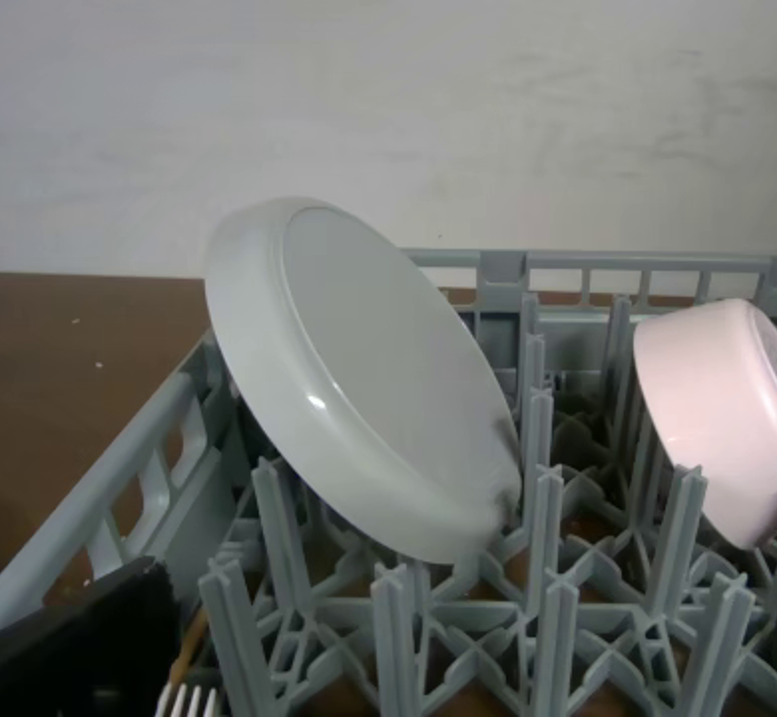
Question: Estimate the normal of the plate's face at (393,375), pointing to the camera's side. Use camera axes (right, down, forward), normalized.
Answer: x=0.75, y=-0.51, z=-0.42

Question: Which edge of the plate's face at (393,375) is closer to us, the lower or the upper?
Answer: the lower edge

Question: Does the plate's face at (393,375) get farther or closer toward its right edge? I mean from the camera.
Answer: farther

